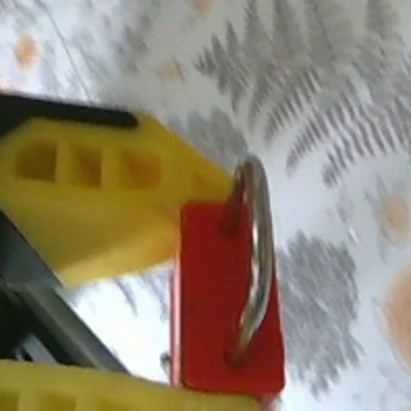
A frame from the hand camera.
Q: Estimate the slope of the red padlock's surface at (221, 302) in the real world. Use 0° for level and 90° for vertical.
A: 54 degrees.
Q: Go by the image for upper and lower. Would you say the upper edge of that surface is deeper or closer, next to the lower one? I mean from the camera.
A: Deeper.
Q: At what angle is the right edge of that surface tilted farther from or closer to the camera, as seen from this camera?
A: Farther from the camera by 6 degrees.
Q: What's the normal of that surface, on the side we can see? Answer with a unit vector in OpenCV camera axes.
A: (0.09, -0.43, -0.90)
